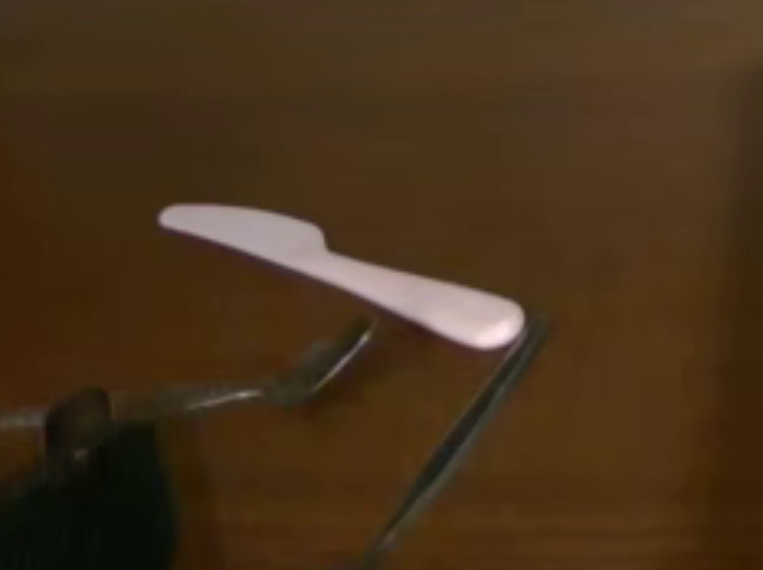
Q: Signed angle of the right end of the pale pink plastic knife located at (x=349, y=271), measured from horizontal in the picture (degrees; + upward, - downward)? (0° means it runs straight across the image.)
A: -21
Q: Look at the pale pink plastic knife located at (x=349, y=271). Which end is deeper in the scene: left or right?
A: Left.
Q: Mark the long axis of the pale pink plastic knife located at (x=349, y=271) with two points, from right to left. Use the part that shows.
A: (x=519, y=337) and (x=169, y=199)
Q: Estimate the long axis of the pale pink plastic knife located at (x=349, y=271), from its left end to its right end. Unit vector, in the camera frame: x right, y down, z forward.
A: (0.69, 0.29, -0.67)
